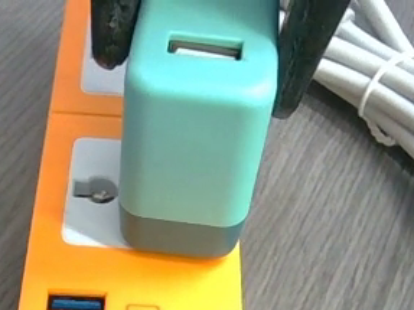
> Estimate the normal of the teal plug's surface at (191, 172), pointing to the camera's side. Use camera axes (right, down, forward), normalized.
[-0.02, 0.65, -0.76]
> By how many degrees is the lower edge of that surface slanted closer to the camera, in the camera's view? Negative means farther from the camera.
-42
